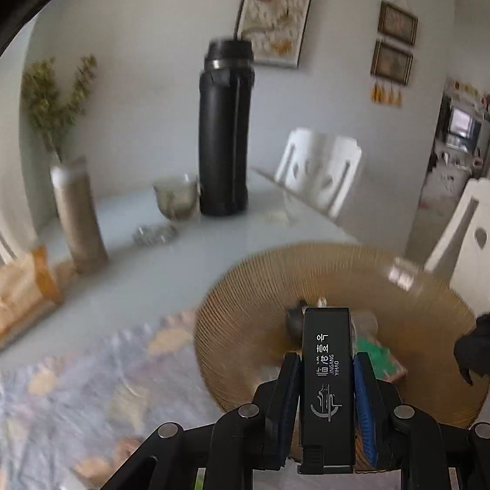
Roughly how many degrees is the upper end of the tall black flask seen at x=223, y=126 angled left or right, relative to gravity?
1 degree right
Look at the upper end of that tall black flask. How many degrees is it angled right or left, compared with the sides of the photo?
4 degrees right
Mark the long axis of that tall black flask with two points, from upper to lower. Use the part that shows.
x=232, y=39 and x=221, y=216
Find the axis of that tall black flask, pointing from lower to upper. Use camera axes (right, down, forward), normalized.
[-0.02, -0.88, -0.47]
